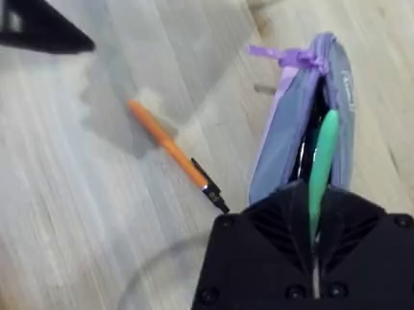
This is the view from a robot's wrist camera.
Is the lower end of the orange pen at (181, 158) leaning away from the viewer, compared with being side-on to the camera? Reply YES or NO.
NO

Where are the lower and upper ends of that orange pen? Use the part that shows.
(229, 210) and (129, 101)

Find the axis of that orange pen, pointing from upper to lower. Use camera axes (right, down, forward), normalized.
(0.64, 0.73, -0.22)

